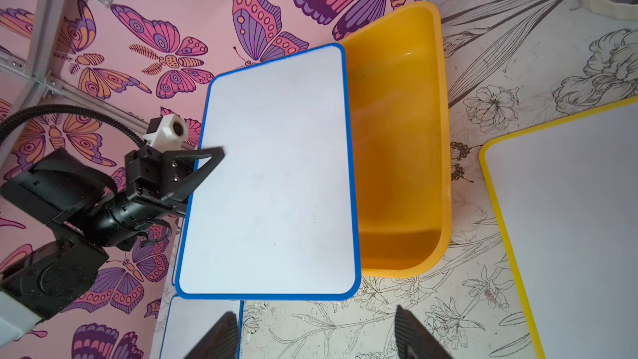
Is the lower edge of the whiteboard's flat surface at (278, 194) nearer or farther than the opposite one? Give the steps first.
Normal (right, down, forward): x=-0.29, y=-0.37, z=-0.88
Result: Nearer
